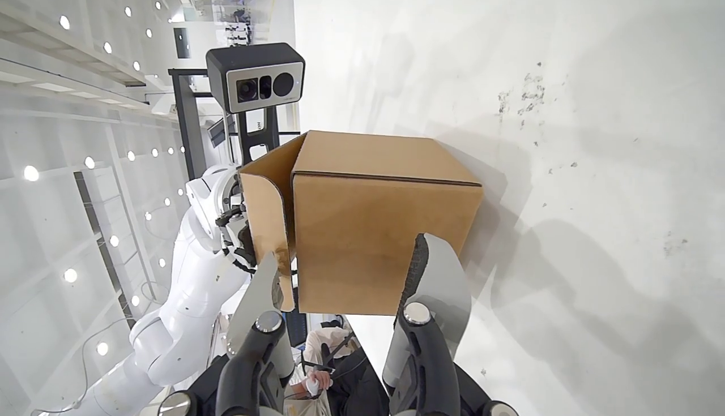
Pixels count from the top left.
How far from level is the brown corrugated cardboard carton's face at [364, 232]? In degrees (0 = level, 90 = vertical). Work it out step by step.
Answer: Normal (right, down, forward): (0.04, 0.41, -0.91)
Up: (-0.94, 0.07, -0.34)
Result: 72°
